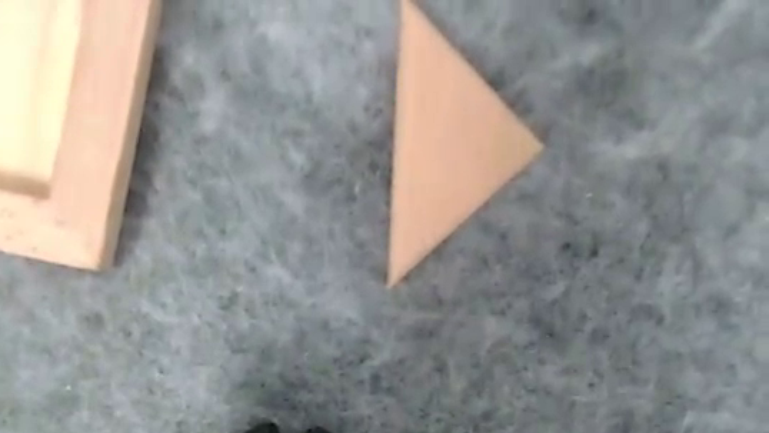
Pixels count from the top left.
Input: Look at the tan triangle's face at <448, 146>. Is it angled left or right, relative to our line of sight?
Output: Right.
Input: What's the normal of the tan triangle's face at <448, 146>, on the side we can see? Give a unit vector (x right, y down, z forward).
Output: x=0.07, y=-0.05, z=-1.00
